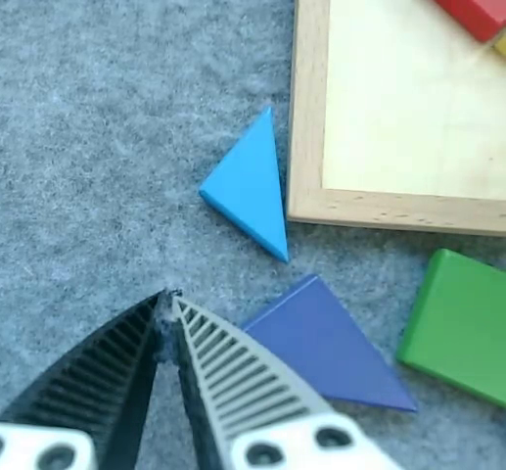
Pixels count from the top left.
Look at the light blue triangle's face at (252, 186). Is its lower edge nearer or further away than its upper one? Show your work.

Normal (right, down, forward): [0.05, -0.14, -0.99]
Result: nearer

